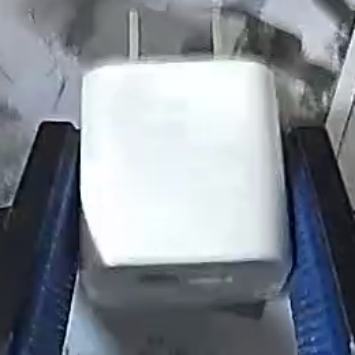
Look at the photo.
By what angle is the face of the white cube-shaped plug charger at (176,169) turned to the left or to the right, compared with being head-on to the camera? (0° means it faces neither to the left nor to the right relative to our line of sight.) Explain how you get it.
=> Normal (right, down, forward): x=-0.10, y=-0.24, z=-0.97
Result: To the left by 6 deg.
